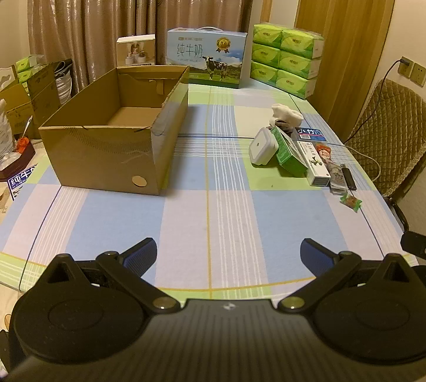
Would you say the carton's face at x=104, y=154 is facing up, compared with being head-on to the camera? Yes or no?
no
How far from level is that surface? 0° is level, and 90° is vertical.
90°
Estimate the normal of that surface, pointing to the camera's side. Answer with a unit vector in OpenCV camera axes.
[-0.05, 0.72, -0.69]
